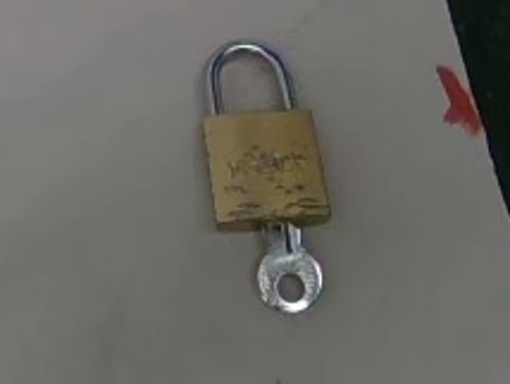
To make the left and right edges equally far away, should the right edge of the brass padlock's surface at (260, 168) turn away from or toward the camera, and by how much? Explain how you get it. Normal (right, down, forward): x=0.01, y=-0.30, z=-0.96
Result: turn it toward the camera by 1°
